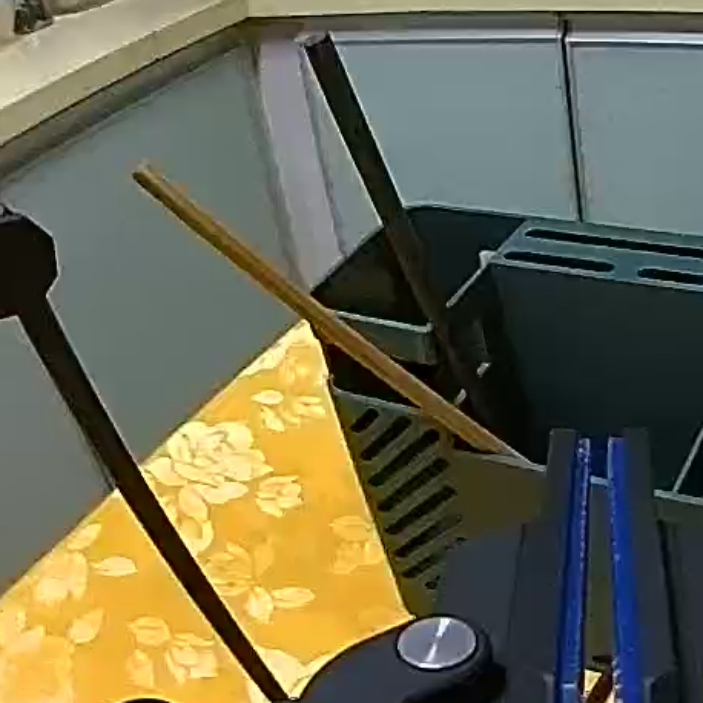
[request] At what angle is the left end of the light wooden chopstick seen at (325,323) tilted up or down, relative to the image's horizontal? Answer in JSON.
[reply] {"direction": "up", "degrees": 38}
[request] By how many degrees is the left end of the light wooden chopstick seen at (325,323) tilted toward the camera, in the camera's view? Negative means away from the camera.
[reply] 17
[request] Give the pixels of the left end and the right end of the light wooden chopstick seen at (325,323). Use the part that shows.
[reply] (136,166) and (522,471)
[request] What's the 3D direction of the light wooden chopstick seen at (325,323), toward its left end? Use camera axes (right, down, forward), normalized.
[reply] (-0.76, -0.58, -0.31)
